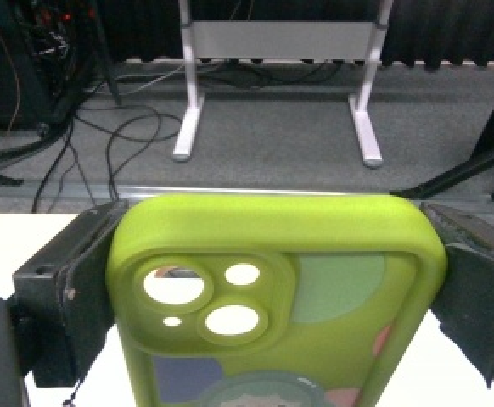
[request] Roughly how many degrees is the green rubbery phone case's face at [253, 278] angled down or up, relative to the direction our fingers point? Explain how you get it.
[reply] Normal (right, down, forward): x=0.09, y=0.51, z=-0.85
Fingers: x=-0.04, y=-0.31, z=0.95
Result: Down by 13°
